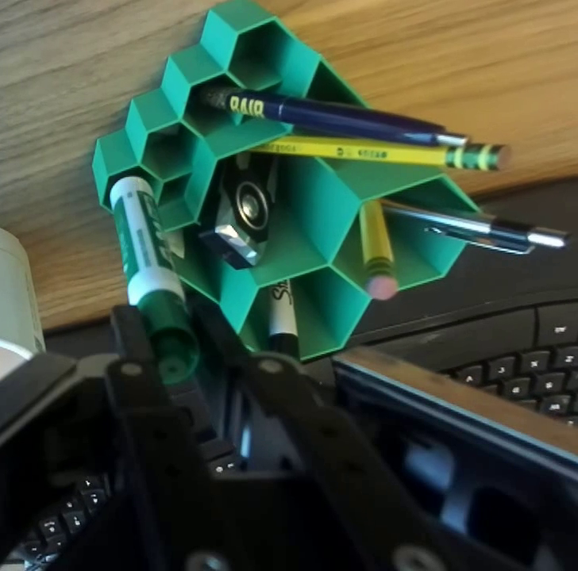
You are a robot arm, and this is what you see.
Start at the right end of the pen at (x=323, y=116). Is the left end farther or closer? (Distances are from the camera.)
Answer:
Farther
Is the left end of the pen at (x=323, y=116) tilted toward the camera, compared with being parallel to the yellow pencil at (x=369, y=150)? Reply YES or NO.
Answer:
YES
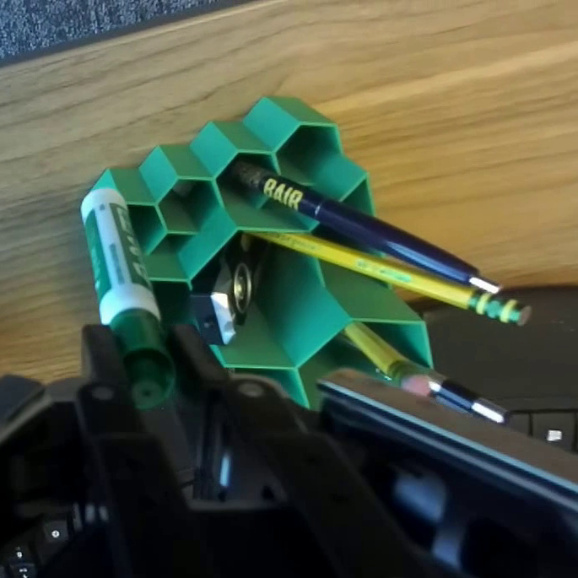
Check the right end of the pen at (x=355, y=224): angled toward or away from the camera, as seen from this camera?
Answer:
Toward the camera
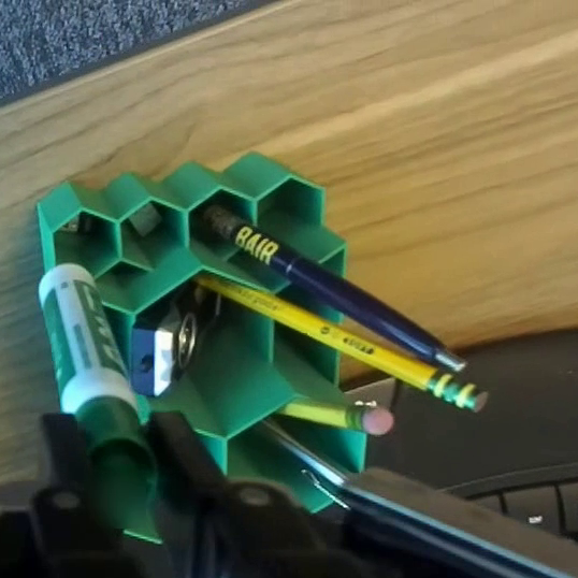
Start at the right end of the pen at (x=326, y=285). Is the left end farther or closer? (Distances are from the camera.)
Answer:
Farther
